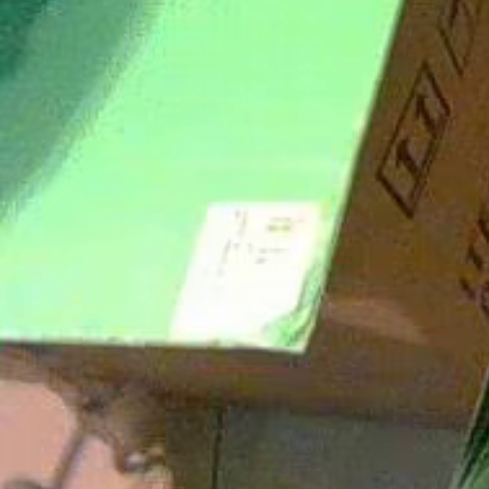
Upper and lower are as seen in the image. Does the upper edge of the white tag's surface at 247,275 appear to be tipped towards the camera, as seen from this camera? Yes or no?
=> no
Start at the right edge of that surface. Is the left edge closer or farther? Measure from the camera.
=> farther
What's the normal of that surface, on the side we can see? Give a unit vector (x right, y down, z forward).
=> x=-0.26, y=-0.28, z=-0.93
